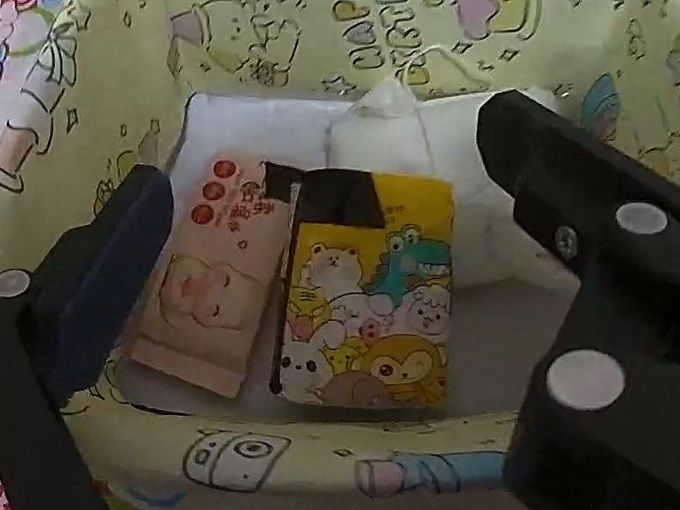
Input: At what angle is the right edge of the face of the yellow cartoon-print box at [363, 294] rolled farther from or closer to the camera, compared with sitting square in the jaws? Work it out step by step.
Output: Normal (right, down, forward): [-0.10, -0.08, -0.99]
Line between the fingertips: [1.00, 0.01, -0.03]
Result: Closer by 4°
